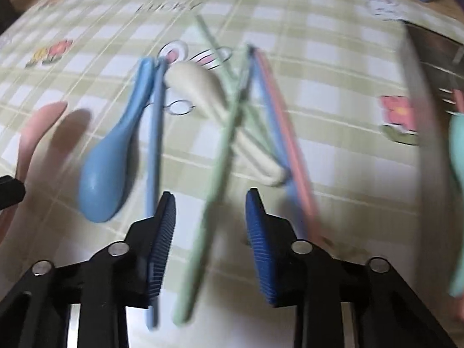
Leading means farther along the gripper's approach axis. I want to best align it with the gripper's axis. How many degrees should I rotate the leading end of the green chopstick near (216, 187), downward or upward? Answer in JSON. {"turn": "down", "degrees": 43}
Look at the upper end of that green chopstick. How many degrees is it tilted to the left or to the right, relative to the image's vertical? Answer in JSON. {"direction": "right", "degrees": 14}
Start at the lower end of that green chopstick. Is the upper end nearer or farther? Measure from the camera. farther
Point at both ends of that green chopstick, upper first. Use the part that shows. (249, 46) and (179, 325)
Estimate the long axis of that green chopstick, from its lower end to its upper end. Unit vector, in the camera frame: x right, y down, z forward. [0.20, -0.89, 0.41]
